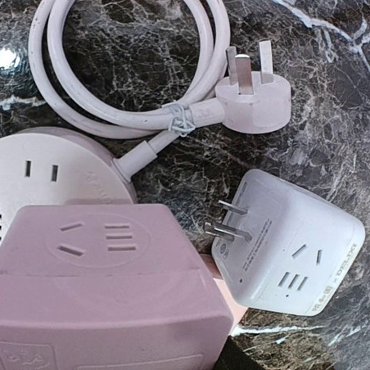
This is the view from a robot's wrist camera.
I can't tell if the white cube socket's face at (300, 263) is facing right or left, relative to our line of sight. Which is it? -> right
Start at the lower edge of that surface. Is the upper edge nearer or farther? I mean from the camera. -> nearer
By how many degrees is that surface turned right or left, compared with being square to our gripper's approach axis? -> 6 degrees left
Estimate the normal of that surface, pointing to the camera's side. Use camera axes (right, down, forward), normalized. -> (0.19, 0.26, -0.95)
